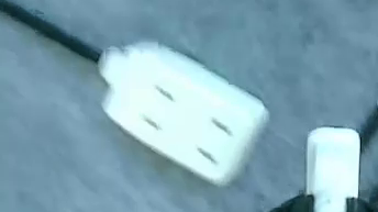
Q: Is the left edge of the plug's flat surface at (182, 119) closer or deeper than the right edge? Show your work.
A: Normal (right, down, forward): (-0.39, 0.16, -0.90)
Result: Deeper
